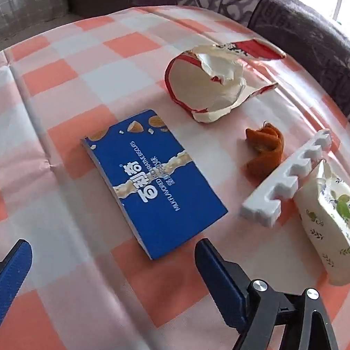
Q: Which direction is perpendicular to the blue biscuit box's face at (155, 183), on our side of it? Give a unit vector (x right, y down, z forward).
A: (0.10, -0.42, -0.90)
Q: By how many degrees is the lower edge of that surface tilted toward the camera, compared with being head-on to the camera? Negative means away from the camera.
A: 23
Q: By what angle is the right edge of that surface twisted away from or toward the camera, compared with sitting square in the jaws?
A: 9 degrees toward
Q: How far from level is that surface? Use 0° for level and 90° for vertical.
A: 5 degrees
